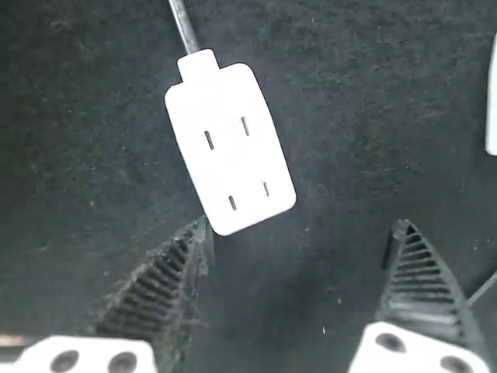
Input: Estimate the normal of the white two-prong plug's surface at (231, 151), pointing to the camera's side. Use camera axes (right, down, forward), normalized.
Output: (0.20, 0.16, -0.97)
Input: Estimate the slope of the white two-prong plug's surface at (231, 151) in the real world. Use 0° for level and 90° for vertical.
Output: 8 degrees.
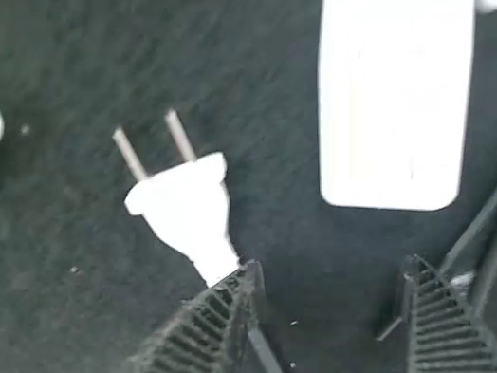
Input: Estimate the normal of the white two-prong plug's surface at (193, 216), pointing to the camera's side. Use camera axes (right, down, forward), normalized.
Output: (0.03, 0.28, -0.96)
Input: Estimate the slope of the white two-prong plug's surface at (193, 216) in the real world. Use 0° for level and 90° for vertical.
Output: 3 degrees.
